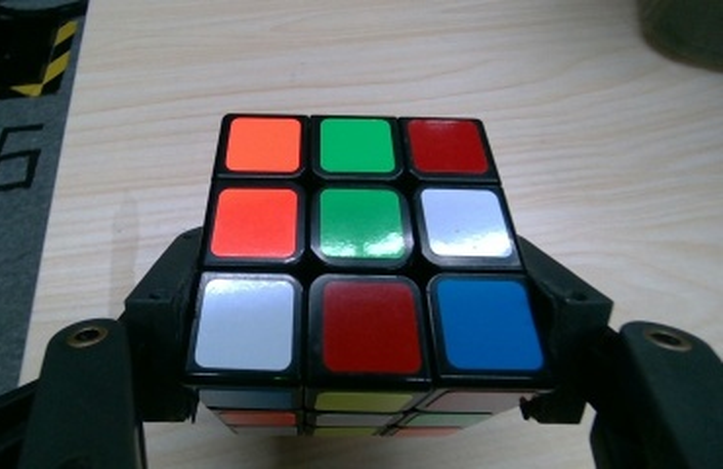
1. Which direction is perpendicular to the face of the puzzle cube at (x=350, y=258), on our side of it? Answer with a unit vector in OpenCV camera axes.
[0.09, -0.48, -0.87]
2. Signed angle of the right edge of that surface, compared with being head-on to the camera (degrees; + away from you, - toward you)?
5
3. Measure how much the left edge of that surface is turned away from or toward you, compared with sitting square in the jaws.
away by 1°
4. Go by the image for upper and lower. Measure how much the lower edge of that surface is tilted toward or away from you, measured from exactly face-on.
toward by 25°
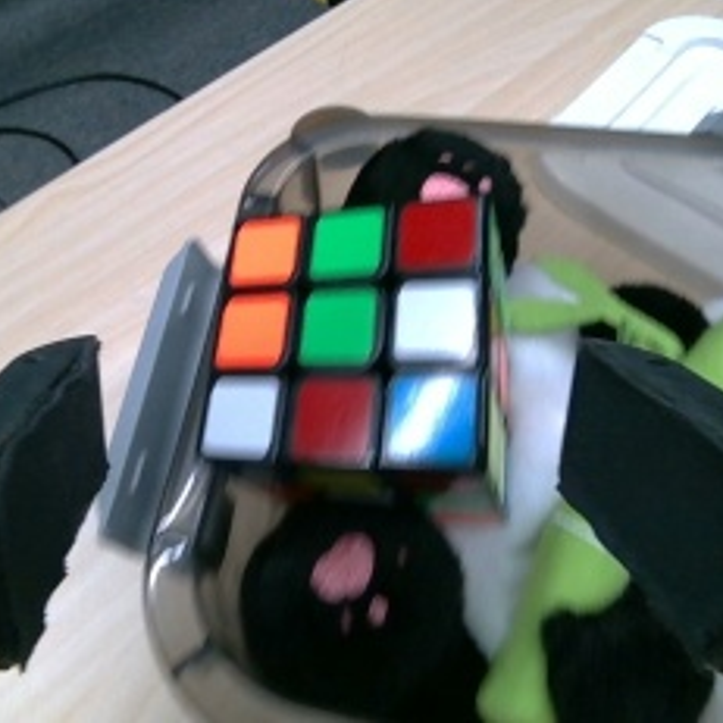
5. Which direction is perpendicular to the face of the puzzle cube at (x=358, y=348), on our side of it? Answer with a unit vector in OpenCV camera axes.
[-0.16, -0.41, -0.90]
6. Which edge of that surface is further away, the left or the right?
left
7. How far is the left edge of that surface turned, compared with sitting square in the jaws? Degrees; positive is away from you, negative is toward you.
16
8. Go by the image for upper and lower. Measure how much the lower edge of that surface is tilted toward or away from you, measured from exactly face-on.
toward by 26°
